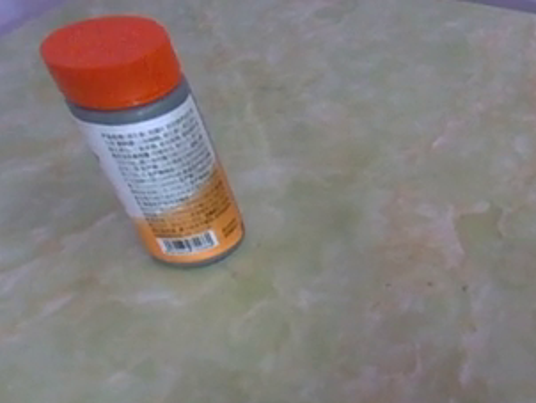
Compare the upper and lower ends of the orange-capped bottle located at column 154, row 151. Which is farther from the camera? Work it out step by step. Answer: Ends: lower column 206, row 263; upper column 91, row 18
Axis, upper to lower (right, down, forward): (0.24, 0.83, 0.50)
Result: Lower
